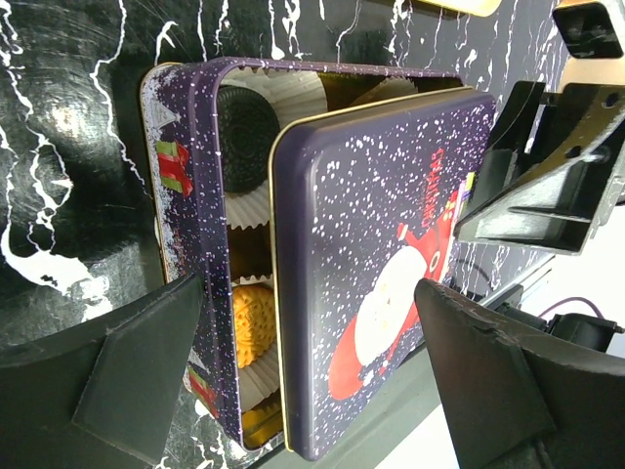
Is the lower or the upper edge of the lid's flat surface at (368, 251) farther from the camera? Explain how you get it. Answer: Normal (right, down, forward): x=0.74, y=0.30, z=-0.60
Result: lower
